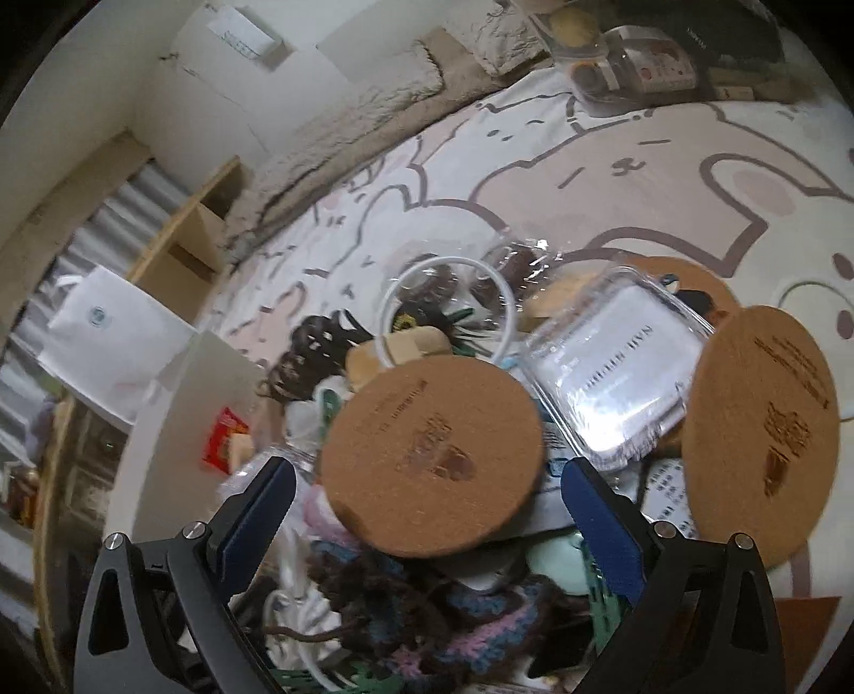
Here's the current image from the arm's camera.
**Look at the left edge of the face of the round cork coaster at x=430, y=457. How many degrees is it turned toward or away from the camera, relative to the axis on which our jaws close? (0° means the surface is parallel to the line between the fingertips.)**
away from the camera by 16 degrees

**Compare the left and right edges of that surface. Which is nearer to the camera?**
the right edge

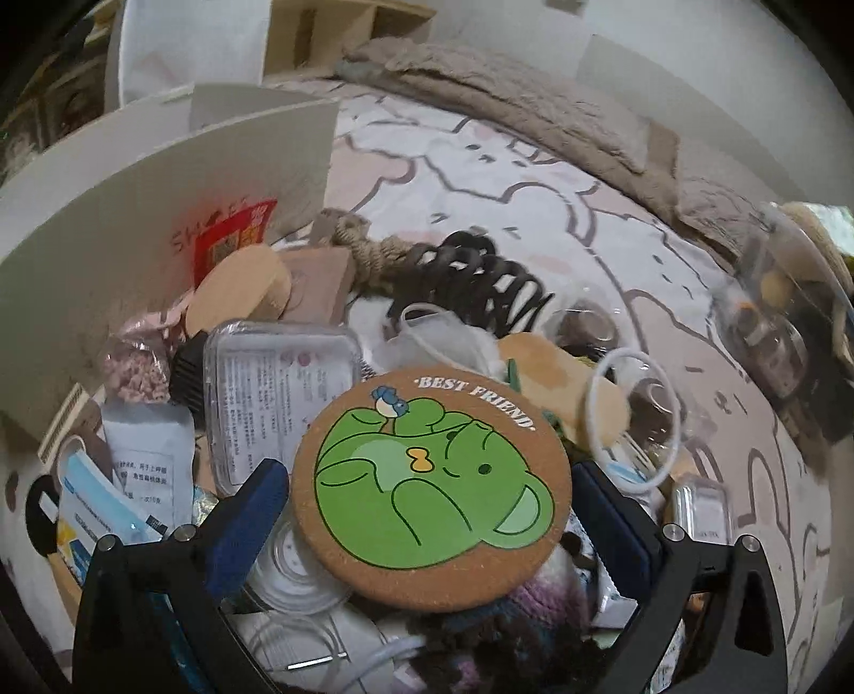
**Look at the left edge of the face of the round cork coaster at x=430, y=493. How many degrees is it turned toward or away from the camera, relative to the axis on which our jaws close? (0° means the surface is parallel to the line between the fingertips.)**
away from the camera by 2 degrees

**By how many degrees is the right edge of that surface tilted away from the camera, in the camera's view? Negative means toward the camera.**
-2

